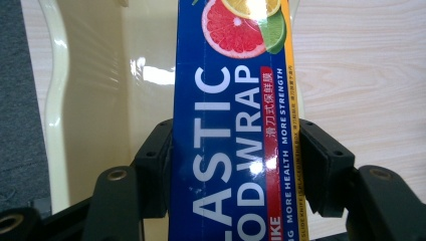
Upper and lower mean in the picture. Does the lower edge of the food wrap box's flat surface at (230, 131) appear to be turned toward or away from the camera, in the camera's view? Toward the camera
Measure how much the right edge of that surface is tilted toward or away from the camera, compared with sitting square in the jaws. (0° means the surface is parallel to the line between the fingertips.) 1° away from the camera
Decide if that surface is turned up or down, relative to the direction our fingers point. Up
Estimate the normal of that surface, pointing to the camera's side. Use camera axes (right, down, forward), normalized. [0.02, -0.20, -0.98]
